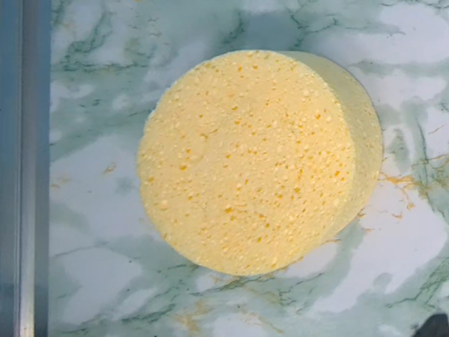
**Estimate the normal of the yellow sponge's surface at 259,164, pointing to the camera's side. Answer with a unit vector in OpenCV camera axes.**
x=-0.54, y=0.14, z=-0.83

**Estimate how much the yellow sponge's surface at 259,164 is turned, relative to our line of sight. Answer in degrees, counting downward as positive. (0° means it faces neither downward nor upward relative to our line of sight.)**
9

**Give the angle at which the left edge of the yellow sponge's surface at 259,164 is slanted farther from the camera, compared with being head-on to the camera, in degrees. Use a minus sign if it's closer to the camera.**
30

